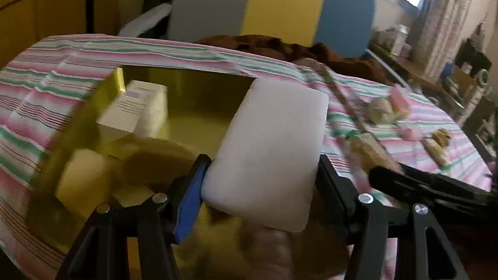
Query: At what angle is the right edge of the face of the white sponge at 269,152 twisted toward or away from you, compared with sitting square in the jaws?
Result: 3° toward
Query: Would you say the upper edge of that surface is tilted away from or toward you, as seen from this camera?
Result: away
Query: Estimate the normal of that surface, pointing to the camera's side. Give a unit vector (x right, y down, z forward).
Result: (-0.09, -0.53, -0.85)
